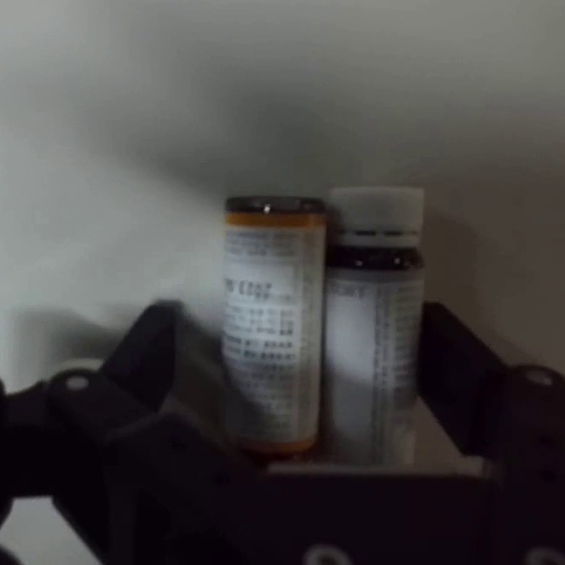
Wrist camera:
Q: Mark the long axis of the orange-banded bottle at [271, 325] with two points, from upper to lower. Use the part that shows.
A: [272, 195] and [270, 460]
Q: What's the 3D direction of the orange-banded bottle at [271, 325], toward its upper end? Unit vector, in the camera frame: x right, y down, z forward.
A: [0.01, -0.99, -0.13]
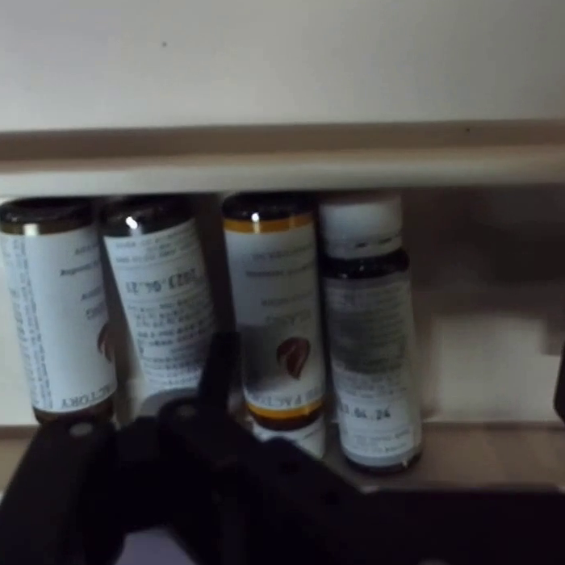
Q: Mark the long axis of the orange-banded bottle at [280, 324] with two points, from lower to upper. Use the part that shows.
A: [295, 460] and [266, 192]
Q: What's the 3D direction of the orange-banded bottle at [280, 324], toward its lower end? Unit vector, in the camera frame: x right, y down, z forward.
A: [0.10, 0.93, 0.35]
